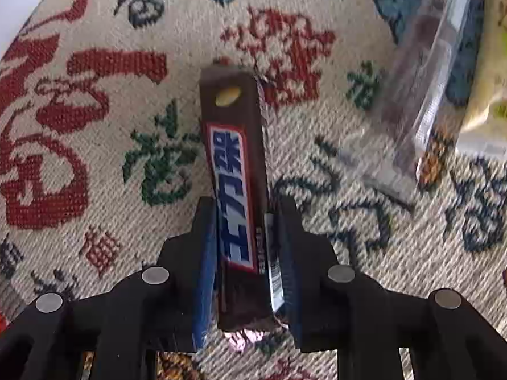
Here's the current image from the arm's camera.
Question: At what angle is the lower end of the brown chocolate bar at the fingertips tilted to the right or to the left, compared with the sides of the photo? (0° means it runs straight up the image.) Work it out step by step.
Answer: Ends: lower <251, 330>; upper <227, 60>
Result: to the right by 5°

